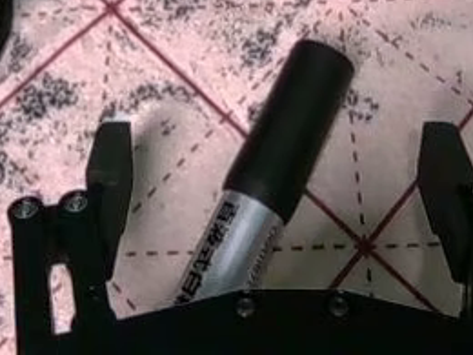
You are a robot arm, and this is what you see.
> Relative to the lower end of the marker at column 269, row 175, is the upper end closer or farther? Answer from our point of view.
Farther.
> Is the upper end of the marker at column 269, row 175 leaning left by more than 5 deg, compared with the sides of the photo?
No.
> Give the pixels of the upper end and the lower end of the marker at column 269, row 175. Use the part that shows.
column 332, row 48 and column 198, row 317
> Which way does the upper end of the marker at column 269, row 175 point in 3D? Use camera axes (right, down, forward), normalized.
[0.47, -0.86, 0.18]
